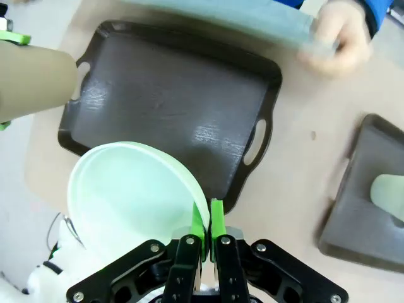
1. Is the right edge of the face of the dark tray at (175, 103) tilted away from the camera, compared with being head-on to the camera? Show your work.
Normal (right, down, forward): x=-0.12, y=0.03, z=-0.99
Result: No.
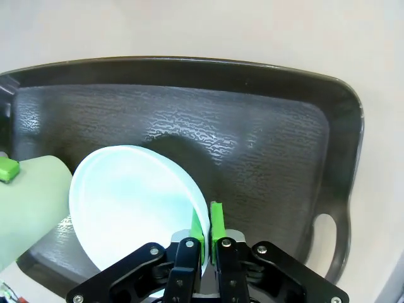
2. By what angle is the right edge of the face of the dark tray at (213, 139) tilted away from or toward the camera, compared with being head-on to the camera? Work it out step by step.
Normal (right, down, forward): x=-0.18, y=0.17, z=-0.97
Result: 8 deg toward.
